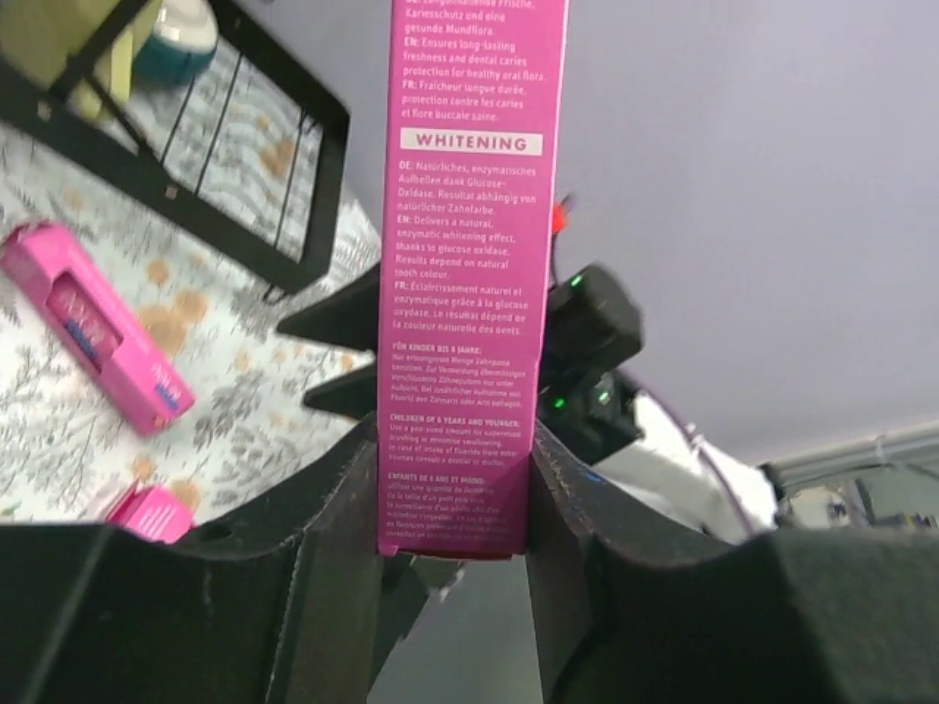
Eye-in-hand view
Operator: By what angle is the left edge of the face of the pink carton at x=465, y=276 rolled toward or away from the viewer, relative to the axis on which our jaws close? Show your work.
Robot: Normal (right, down, forward): (0.00, 0.14, -0.99)
Line between the fingertips: (1.00, 0.00, 0.02)
Result: 1° away from the viewer.
